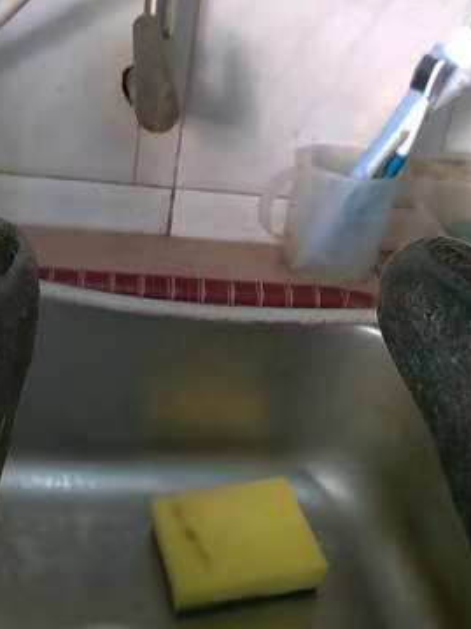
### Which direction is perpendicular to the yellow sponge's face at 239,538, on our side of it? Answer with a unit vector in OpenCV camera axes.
[0.14, -0.77, -0.62]

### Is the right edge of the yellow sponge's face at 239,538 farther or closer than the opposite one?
farther

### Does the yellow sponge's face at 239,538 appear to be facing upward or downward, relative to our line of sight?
up

